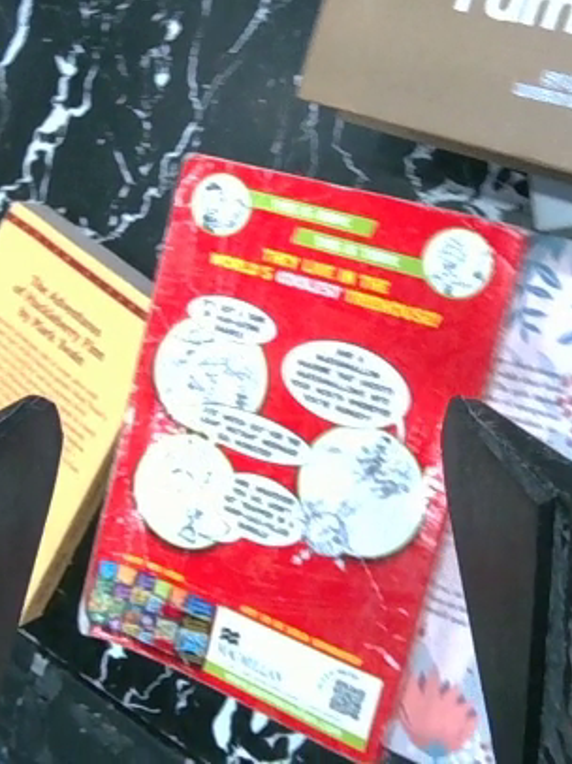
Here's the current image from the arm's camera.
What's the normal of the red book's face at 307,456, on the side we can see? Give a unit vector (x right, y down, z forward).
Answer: [-0.40, 0.09, -0.91]
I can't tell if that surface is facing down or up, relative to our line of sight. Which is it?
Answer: down
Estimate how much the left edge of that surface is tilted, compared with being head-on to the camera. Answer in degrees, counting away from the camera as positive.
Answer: 22
